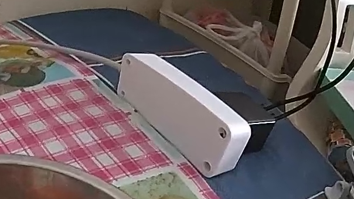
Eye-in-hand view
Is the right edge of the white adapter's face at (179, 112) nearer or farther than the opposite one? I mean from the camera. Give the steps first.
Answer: Normal (right, down, forward): (-0.66, 0.10, -0.75)
Result: Nearer.
